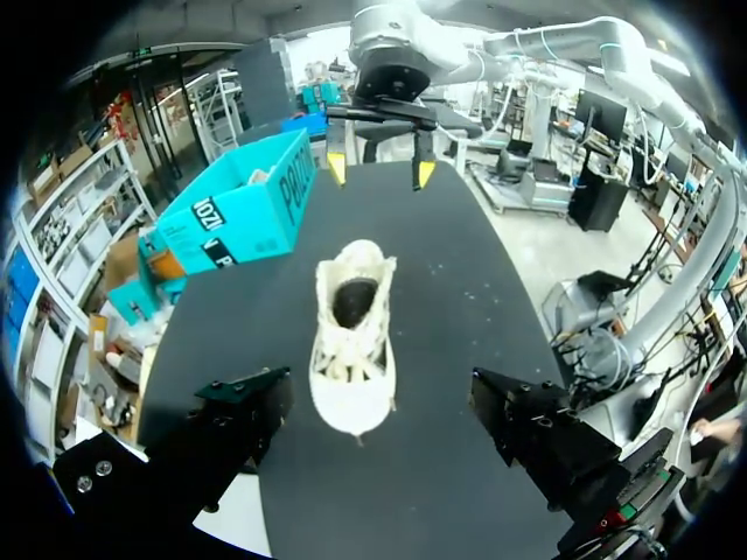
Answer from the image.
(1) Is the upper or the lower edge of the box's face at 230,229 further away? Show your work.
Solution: Normal (right, down, forward): (0.14, 0.74, -0.66)
Result: the lower edge
